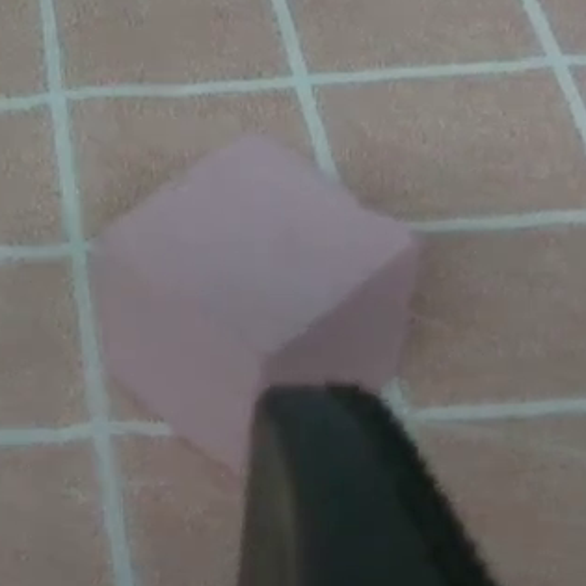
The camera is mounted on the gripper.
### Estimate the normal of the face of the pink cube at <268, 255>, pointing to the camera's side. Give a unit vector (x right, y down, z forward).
x=0.07, y=-0.64, z=-0.77

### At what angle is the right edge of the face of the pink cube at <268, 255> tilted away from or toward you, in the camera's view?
4° away.

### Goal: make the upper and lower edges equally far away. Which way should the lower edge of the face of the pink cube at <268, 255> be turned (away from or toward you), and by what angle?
Turn it 41° away from me.

